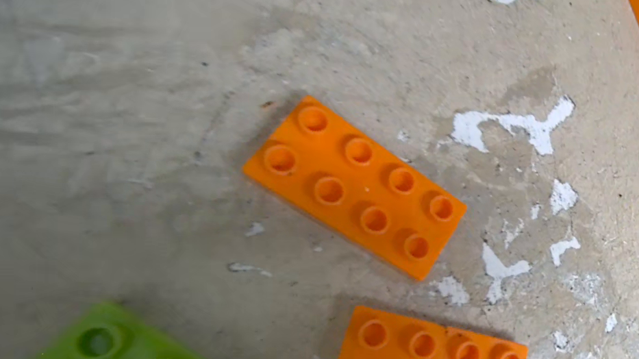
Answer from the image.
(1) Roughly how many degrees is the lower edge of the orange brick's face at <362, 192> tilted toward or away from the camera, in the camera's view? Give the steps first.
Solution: Normal (right, down, forward): x=0.02, y=-0.26, z=-0.97
Result: Toward by 14 degrees
